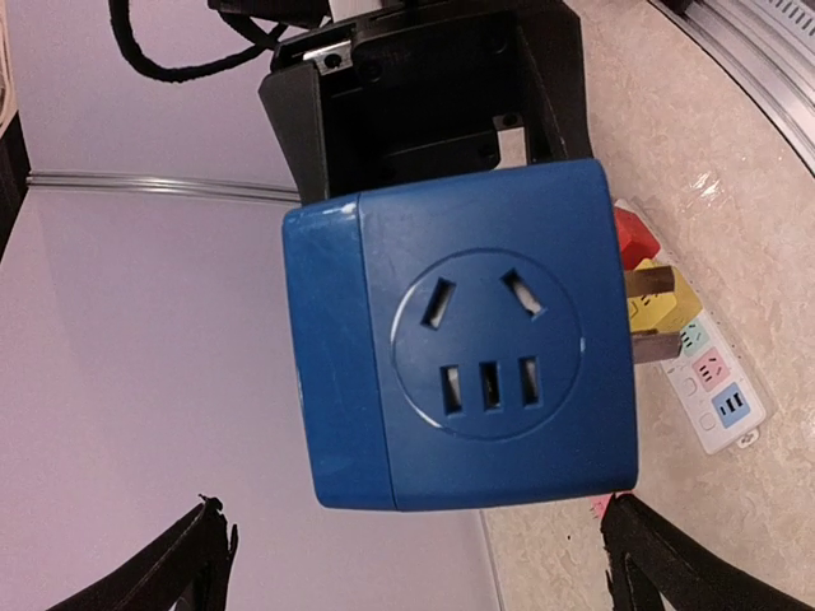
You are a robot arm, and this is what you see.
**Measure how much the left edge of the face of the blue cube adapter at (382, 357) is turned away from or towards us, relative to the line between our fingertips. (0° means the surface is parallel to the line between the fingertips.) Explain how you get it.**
Normal (right, down, forward): (-0.22, 0.00, -0.98)
Line between the fingertips: (1.00, -0.02, -0.01)
Result: 12° away from us

